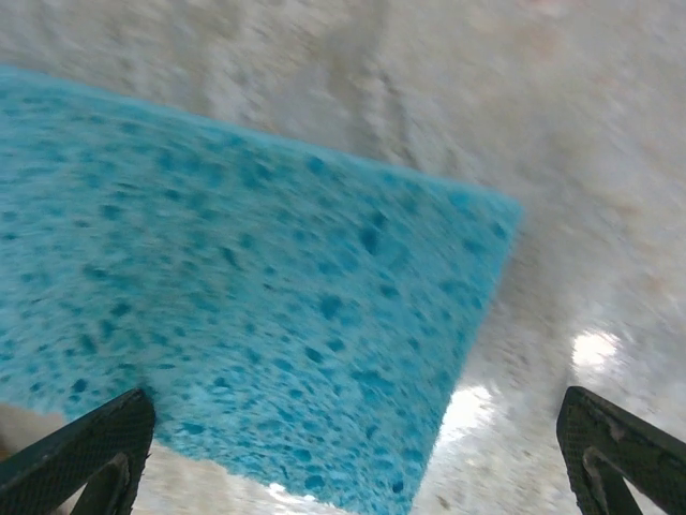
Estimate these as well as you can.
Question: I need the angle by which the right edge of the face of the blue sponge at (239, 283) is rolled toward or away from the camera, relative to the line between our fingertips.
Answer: toward by 4°

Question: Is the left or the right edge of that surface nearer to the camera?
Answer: right

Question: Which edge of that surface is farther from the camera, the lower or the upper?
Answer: lower

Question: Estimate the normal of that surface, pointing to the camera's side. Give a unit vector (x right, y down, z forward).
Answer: [-0.10, 0.22, -0.97]

